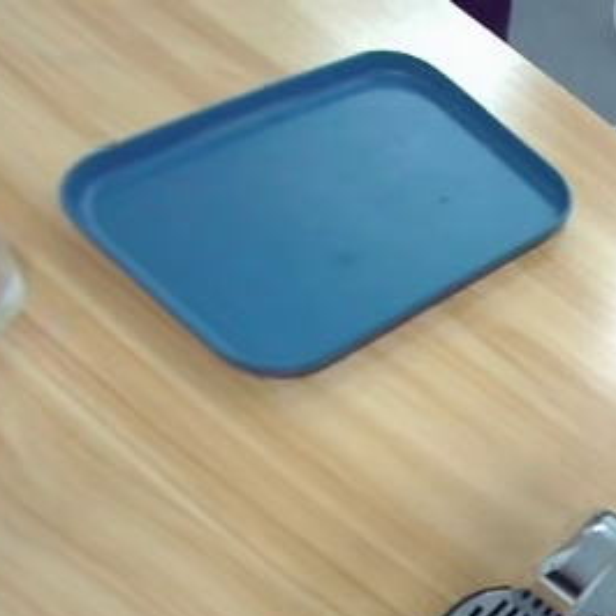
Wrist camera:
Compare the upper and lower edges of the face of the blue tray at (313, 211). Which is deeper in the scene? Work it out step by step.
Normal (right, down, forward): (-0.12, -0.66, -0.74)
Result: Upper.
